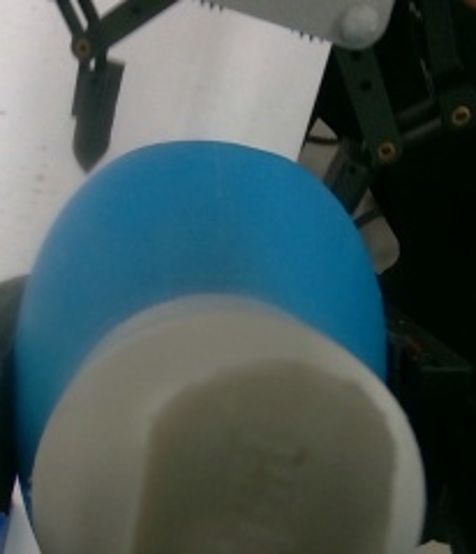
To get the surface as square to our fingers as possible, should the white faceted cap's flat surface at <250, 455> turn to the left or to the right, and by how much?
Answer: Turn it 1 deg to the left.
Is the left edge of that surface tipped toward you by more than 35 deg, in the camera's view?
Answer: No.
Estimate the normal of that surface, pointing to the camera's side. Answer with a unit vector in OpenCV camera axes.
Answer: x=0.23, y=0.04, z=-0.97
